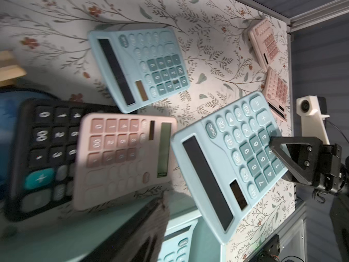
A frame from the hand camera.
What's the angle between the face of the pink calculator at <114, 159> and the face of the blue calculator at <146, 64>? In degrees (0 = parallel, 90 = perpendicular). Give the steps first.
Normal (right, down, forward): (0.70, 0.12, -0.70)
Other normal: (0.49, 0.06, -0.87)
Result: 16°
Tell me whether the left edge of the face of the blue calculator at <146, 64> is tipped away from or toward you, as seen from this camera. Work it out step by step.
Normal (right, down, forward): (0.49, 0.06, -0.87)
Result: Toward me
